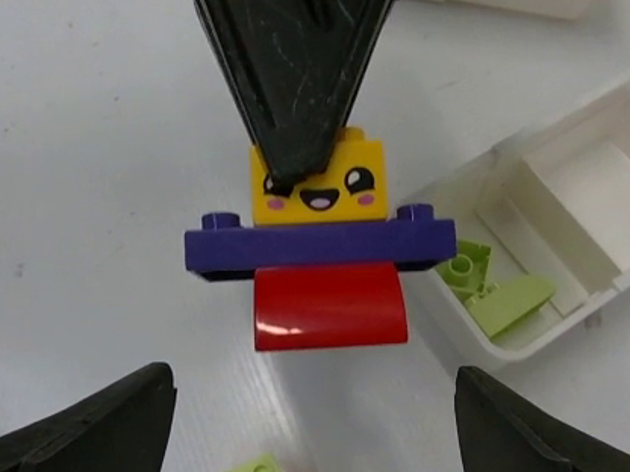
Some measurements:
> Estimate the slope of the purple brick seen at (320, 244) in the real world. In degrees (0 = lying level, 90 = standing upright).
4 degrees
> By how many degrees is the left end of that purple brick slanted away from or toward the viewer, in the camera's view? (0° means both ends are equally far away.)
toward the viewer by 6 degrees
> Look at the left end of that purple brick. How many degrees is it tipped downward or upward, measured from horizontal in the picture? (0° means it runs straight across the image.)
downward by 3 degrees
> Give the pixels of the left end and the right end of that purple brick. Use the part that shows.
(184, 252) and (455, 236)
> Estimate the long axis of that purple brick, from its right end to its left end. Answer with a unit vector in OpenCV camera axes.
[-0.99, 0.06, -0.09]
